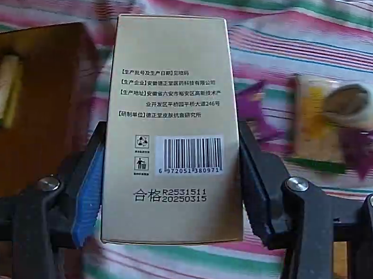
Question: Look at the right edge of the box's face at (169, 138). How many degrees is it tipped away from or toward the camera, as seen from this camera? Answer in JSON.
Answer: {"direction": "away", "degrees": 1}

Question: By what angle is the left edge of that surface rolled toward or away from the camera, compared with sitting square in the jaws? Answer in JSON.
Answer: {"direction": "toward", "degrees": 1}

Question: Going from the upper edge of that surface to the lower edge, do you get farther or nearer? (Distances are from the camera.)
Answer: nearer

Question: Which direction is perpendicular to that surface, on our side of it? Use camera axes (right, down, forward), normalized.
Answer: x=0.07, y=-0.22, z=-0.97

